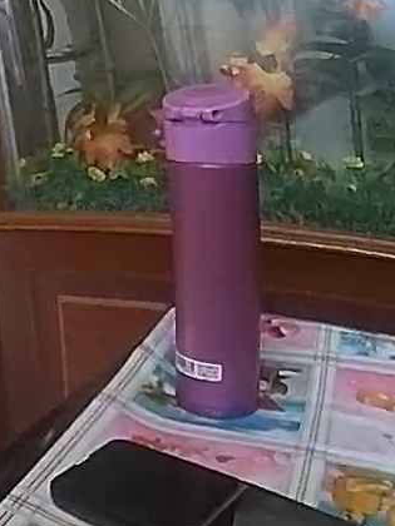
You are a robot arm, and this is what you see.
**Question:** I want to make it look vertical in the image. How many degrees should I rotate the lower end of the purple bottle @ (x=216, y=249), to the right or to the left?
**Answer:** turn it to the left by 2°

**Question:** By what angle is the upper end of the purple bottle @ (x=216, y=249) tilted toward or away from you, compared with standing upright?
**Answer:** toward me by 1°

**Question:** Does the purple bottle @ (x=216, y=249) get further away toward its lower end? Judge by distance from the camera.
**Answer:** yes

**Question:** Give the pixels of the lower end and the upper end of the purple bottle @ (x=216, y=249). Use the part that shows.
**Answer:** (x=214, y=418) and (x=205, y=82)

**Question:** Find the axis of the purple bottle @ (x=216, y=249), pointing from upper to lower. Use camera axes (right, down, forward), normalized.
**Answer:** x=-0.01, y=0.98, z=0.22

